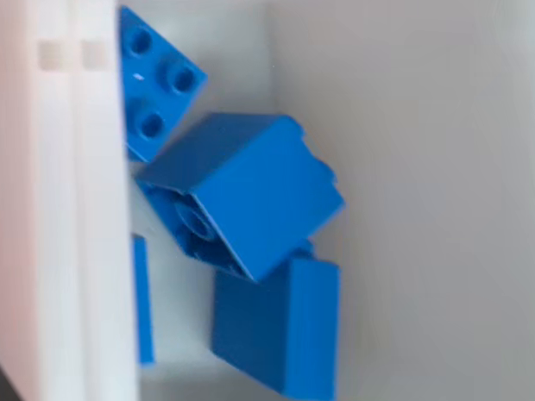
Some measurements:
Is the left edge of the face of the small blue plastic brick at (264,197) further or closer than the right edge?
Closer
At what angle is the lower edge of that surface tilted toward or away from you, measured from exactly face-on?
Away from me by 7°
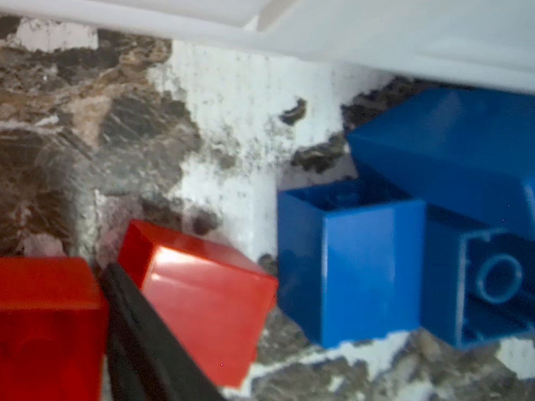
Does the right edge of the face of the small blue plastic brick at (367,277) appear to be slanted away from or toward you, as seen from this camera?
Away from me
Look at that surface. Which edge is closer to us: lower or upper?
The upper edge
